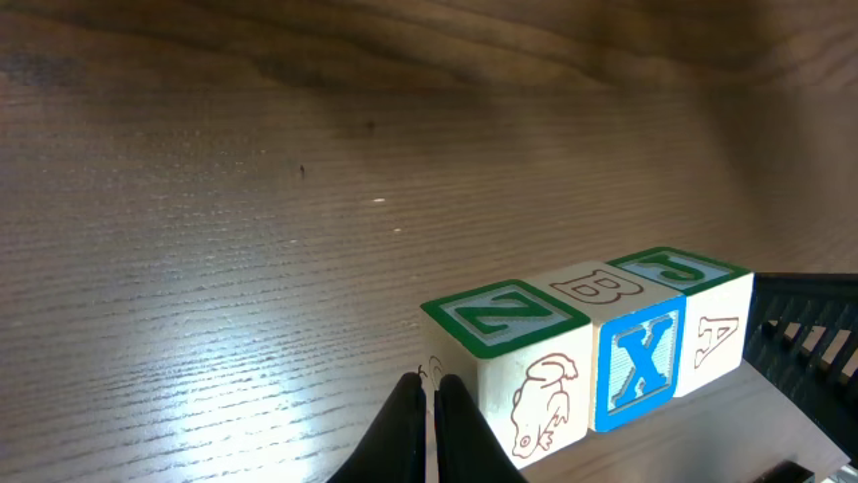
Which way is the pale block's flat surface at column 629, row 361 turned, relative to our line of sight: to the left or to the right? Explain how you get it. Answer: Normal (right, down, forward): [0.43, 0.21, -0.88]
Result: to the right
